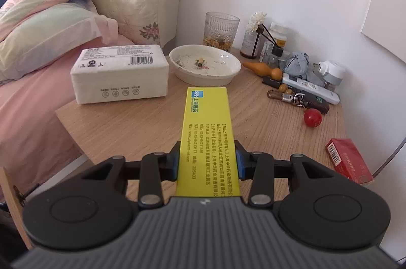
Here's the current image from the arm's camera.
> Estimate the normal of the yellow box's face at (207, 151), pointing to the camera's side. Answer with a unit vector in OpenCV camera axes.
[-0.01, -0.67, -0.75]
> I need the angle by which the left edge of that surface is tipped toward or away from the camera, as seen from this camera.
1 degree toward the camera.
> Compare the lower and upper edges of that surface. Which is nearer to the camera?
The lower edge.
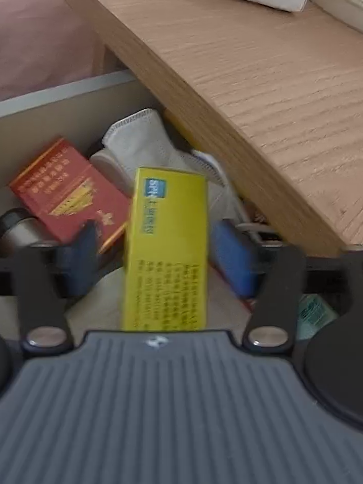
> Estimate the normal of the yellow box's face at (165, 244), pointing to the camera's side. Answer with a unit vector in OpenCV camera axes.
[0.18, -0.34, -0.92]
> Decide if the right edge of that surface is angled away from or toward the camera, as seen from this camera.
Away from the camera.
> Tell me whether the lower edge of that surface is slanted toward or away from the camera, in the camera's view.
Toward the camera.
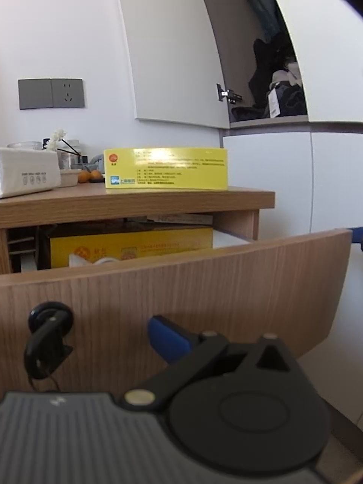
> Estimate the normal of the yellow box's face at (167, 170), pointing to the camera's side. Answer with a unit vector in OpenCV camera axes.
[0.01, 0.24, -0.97]
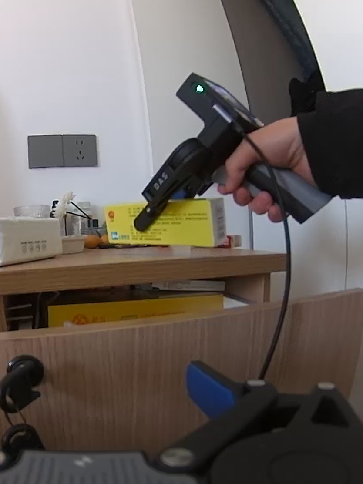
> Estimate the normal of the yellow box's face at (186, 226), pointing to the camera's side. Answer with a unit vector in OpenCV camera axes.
[-0.44, 0.29, -0.85]
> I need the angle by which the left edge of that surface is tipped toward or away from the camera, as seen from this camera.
26 degrees away from the camera.
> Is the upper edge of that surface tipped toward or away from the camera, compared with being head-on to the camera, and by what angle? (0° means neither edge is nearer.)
16 degrees toward the camera.
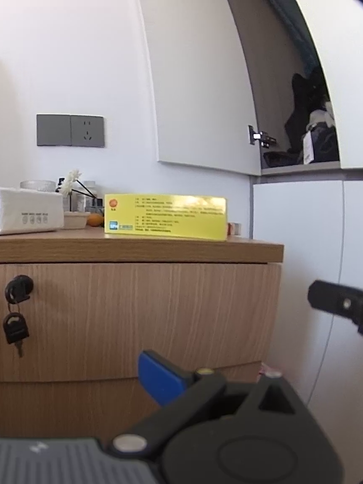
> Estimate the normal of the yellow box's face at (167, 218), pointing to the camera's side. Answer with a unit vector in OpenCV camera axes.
[-0.13, 0.06, -0.99]
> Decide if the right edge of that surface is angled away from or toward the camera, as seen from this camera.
Toward the camera.
